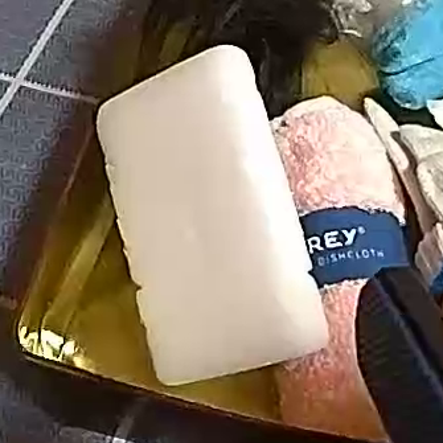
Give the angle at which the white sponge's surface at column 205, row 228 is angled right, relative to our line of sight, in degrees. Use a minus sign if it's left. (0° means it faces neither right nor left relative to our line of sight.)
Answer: -31
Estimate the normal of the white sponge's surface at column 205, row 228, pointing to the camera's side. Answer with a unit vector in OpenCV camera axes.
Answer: [-0.49, 0.00, -0.87]
